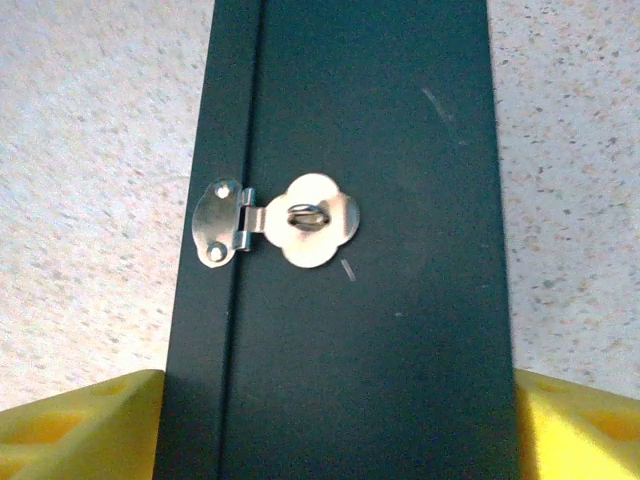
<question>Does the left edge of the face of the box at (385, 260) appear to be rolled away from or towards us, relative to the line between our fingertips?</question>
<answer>Away from us</answer>
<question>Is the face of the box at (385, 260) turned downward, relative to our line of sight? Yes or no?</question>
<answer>No</answer>
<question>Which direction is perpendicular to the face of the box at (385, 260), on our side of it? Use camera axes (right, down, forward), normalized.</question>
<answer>[-0.22, -0.23, -0.95]</answer>
